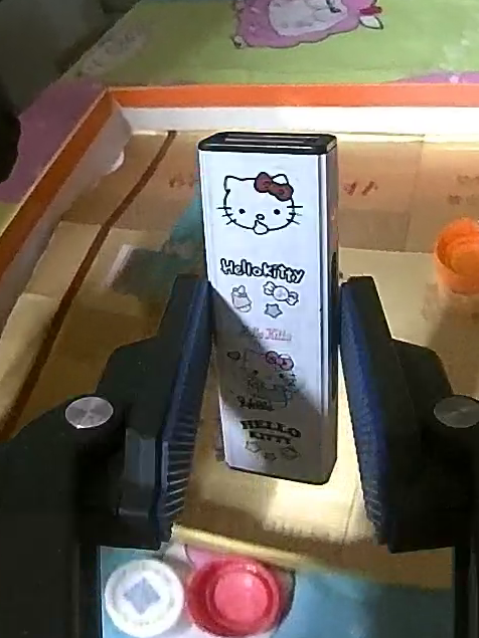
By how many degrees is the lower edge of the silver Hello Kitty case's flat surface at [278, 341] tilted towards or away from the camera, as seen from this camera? away by 22°
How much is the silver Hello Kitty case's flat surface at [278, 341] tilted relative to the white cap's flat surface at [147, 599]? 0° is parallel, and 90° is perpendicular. 48°
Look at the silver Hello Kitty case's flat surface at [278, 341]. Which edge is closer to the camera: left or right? right
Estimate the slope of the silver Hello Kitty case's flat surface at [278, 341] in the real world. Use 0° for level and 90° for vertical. 54°
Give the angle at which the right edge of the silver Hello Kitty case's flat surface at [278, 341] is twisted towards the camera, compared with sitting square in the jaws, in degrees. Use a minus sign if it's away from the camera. 17
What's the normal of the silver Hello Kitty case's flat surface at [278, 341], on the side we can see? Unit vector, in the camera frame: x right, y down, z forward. (-0.35, 0.32, -0.88)
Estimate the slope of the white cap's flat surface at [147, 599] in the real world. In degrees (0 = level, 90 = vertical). 6°
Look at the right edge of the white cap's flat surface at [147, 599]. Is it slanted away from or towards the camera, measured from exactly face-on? towards
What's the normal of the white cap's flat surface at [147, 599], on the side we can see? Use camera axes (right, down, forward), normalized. (-0.29, -0.48, -0.83)
